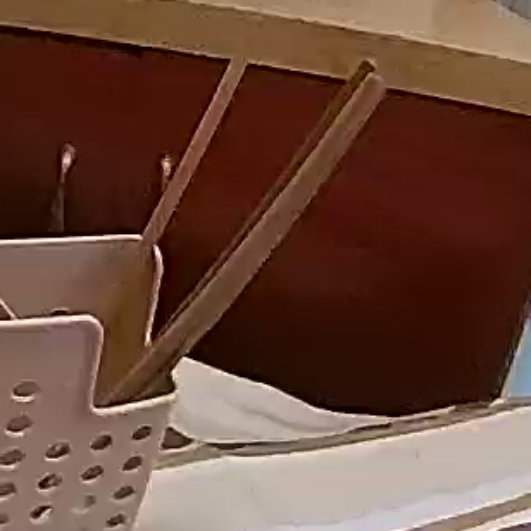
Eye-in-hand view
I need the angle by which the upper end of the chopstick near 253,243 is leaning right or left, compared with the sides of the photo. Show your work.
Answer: Ends: upper 380,70; lower 115,409
Result: right by 38 deg
